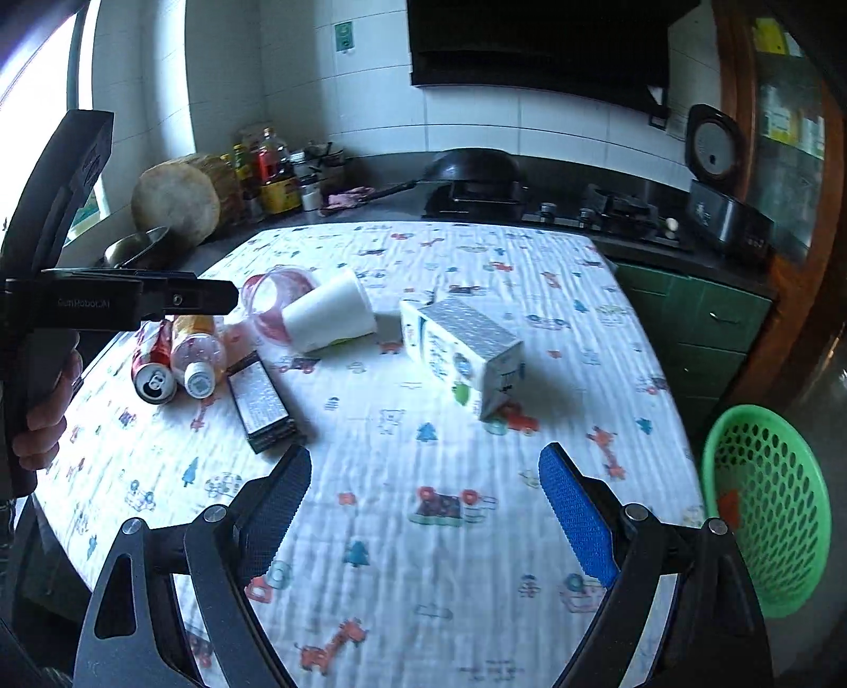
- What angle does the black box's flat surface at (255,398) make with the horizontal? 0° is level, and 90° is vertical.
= 4°
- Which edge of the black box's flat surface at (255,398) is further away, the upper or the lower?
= upper
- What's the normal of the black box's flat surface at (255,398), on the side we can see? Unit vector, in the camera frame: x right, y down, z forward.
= x=-0.08, y=-0.81, z=-0.58
